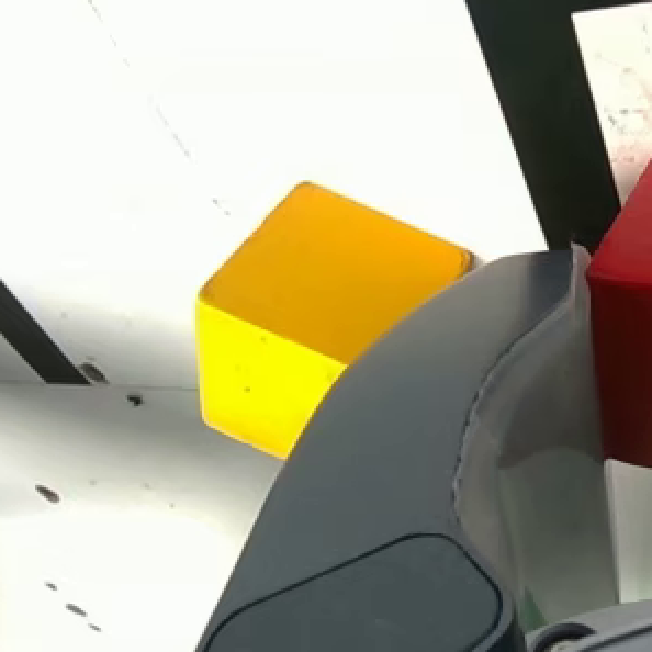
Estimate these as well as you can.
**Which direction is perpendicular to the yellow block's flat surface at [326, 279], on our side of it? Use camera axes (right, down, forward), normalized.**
[0.00, -0.61, -0.79]

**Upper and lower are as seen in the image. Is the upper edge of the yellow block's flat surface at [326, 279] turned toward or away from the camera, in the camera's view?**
away from the camera

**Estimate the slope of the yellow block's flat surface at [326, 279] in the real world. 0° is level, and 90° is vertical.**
86°

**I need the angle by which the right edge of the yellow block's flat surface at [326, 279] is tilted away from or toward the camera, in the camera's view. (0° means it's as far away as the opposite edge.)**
0°

